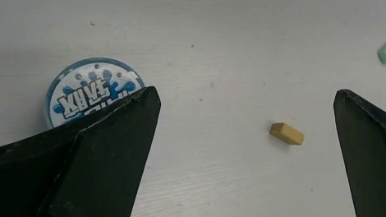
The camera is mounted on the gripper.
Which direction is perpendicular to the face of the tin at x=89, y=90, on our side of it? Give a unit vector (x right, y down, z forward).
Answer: x=0.36, y=-0.04, z=-0.93
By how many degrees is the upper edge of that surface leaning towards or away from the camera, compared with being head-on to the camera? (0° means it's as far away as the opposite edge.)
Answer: 5 deg away from the camera.
